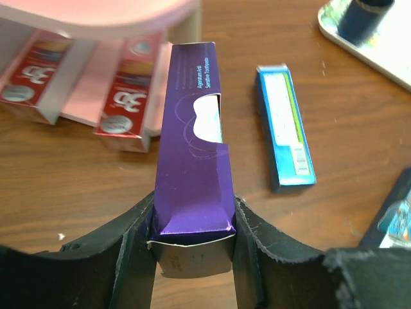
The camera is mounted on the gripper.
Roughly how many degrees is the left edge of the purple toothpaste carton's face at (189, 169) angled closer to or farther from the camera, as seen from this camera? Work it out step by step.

Normal (right, down, forward): [-0.01, -0.65, -0.76]
Result: farther from the camera by 4 deg

